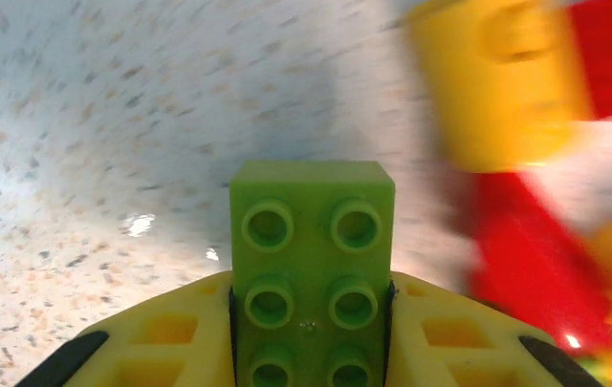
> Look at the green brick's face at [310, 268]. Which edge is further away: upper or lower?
lower
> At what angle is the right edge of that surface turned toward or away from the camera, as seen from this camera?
away by 3 degrees
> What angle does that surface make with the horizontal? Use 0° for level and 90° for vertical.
1 degree
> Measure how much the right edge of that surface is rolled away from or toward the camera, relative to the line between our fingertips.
away by 3 degrees
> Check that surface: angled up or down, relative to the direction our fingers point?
up
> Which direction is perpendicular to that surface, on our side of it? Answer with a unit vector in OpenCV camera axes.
[0.03, 0.25, -0.97]
